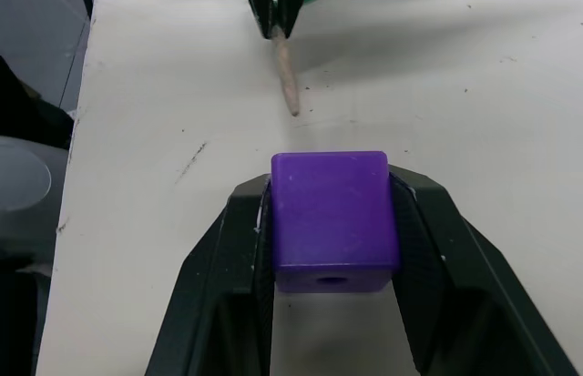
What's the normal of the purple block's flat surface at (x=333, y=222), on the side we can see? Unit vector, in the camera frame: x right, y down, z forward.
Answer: (-0.01, -0.39, -0.92)
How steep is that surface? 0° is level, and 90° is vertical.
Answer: 4°
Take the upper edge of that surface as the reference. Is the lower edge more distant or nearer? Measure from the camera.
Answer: Nearer
